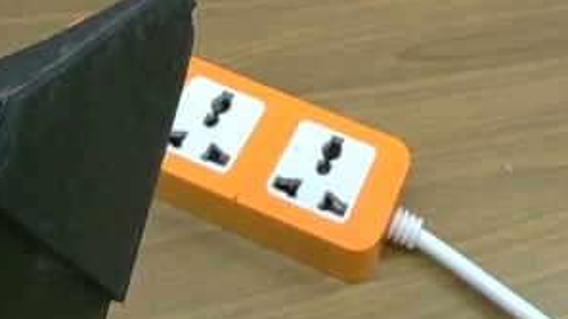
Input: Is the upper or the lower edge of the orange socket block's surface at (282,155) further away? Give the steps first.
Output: Normal (right, down, forward): [-0.02, -0.43, -0.90]
Result: Upper.
